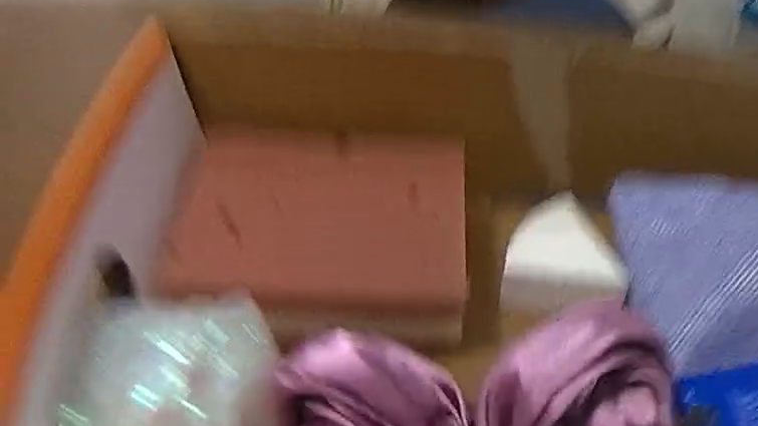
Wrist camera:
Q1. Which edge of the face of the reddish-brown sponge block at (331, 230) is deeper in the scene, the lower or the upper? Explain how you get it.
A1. Normal (right, down, forward): x=-0.01, y=-0.70, z=-0.71
Result: the upper edge

